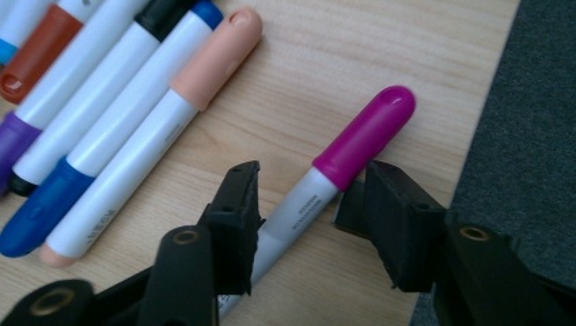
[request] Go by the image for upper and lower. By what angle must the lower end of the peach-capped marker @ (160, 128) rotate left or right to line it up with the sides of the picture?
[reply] Turn it right by 39°
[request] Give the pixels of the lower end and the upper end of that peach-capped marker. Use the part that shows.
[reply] (50, 265) and (255, 12)
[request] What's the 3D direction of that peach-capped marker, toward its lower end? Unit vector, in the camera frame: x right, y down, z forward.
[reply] (-0.63, 0.78, 0.00)
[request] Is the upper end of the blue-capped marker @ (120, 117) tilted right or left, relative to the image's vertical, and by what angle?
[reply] Right by 39°
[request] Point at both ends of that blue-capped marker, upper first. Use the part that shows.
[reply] (213, 4) and (7, 256)
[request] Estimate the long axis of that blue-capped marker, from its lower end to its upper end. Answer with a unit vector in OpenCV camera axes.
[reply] (0.62, -0.79, 0.04)
